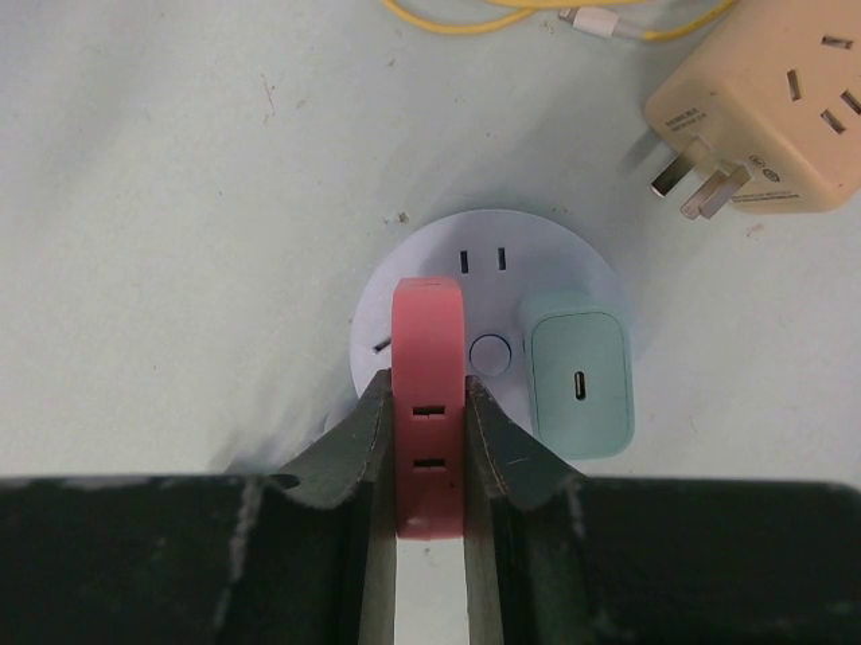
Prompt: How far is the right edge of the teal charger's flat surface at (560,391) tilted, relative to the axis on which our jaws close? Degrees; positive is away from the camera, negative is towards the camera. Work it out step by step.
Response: Normal (right, down, forward): x=-0.08, y=0.16, z=-0.98
Line between the fingertips: x=1.00, y=-0.01, z=-0.02
Result: -3

